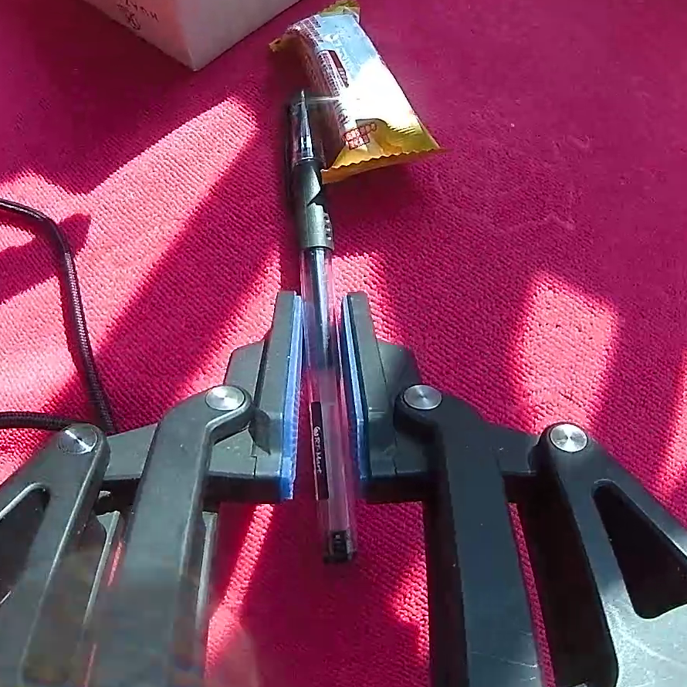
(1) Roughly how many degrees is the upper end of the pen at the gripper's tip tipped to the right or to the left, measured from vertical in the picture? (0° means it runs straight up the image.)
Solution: To the left by 5°.
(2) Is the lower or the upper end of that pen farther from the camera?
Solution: The upper end.
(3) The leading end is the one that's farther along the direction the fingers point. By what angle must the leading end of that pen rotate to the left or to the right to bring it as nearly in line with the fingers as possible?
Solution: Turn it to the right by 5°.
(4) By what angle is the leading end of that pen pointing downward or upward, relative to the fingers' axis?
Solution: Upward by 36°.
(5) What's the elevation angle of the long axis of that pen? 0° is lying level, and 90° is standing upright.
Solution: 5°.
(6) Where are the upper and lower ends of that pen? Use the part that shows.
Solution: 301,91 and 341,561
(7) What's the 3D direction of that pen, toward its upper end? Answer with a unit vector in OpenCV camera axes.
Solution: (-0.10, -0.93, 0.36)
